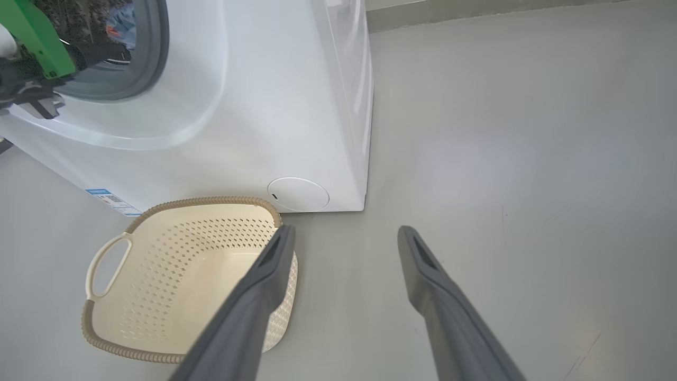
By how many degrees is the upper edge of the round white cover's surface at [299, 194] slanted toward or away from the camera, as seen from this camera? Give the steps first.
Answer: Normal (right, down, forward): [-0.11, 0.81, -0.57]
Result: toward by 57°
